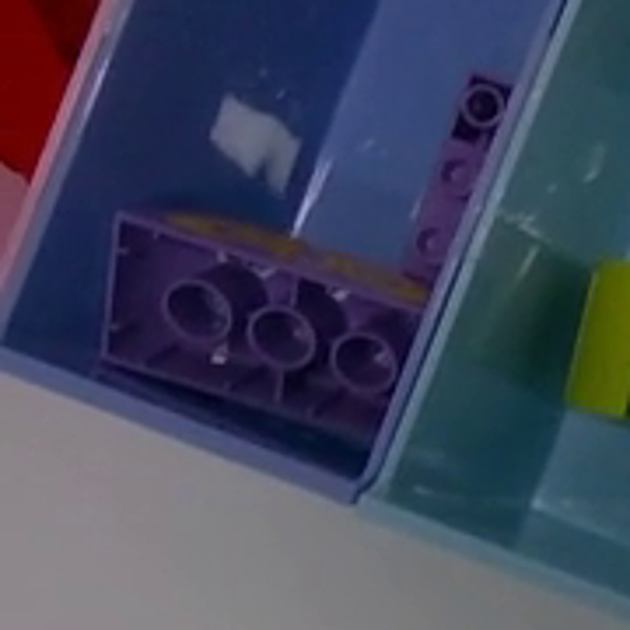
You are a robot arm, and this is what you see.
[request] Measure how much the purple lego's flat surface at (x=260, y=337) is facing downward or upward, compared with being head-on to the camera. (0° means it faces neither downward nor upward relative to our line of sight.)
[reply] 8 deg downward.
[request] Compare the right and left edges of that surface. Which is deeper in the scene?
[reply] The left edge.
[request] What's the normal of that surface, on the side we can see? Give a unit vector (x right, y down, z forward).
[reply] x=-0.31, y=0.12, z=-0.94
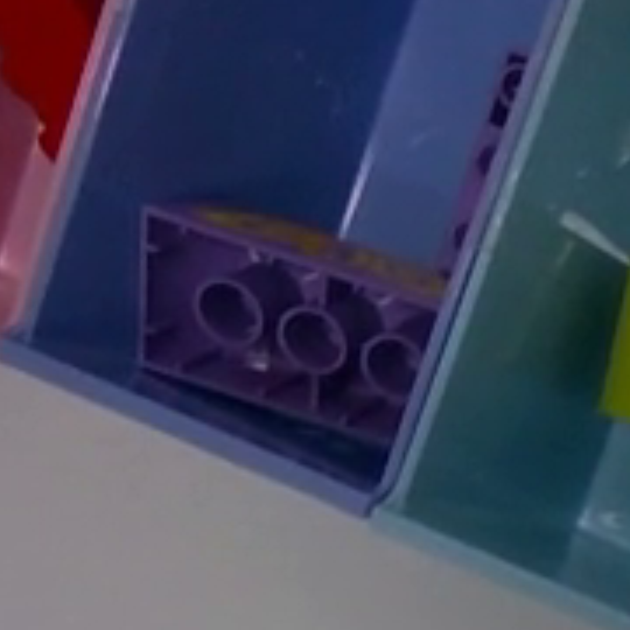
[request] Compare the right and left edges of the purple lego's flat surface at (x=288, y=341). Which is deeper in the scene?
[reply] The left edge.
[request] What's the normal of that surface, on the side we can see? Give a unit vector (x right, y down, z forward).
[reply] x=-0.40, y=0.11, z=-0.91
